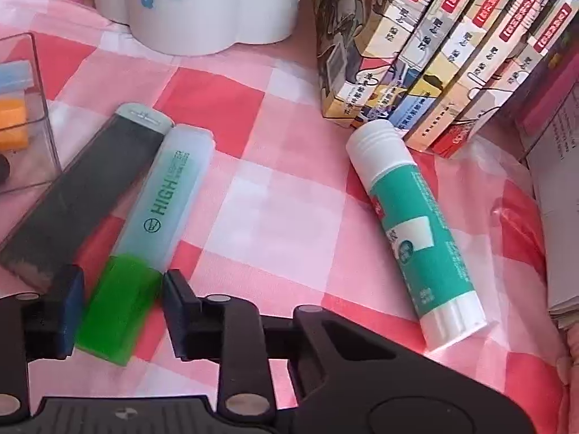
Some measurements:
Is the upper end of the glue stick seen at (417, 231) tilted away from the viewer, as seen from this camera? Yes
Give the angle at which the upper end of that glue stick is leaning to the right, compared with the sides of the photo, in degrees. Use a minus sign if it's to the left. -23
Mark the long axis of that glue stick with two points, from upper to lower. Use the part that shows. (363, 125) and (457, 341)
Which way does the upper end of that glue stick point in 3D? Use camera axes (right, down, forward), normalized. x=-0.30, y=-0.84, z=0.44
